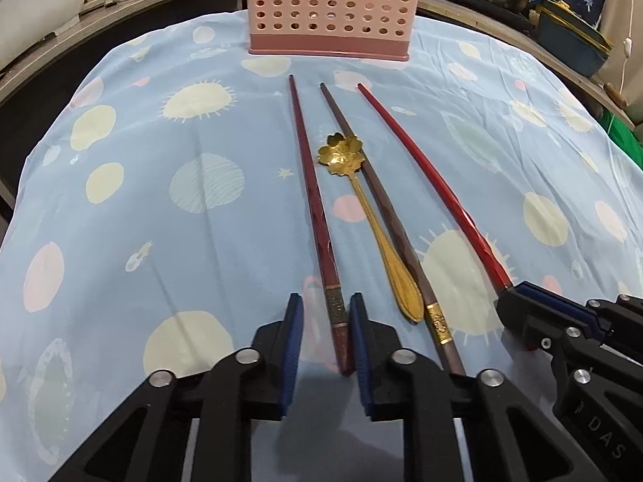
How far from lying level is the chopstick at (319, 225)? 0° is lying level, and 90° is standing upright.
0°.

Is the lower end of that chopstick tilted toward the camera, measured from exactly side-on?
Yes.

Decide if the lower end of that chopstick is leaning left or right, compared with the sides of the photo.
Right.

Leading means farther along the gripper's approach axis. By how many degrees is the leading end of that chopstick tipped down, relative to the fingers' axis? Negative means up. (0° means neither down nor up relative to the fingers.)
-41

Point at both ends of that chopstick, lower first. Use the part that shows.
(350, 374) and (290, 75)

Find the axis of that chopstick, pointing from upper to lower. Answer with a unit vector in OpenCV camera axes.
[0.17, 0.85, -0.50]

